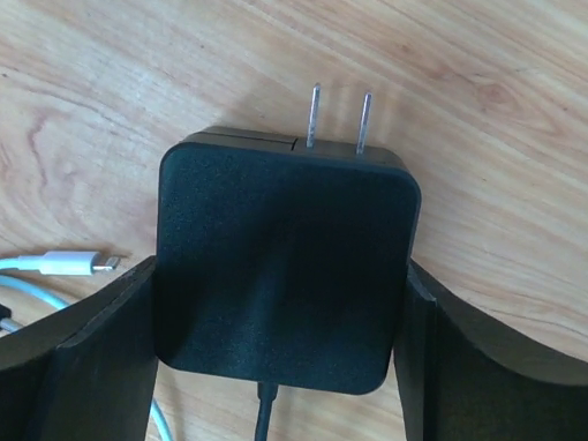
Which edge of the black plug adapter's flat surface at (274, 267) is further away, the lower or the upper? lower
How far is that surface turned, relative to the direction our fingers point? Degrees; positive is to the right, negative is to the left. -1
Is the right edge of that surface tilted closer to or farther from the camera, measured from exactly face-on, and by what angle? 4 degrees closer
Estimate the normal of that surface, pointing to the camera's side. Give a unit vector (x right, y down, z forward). (-0.03, 0.28, -0.96)
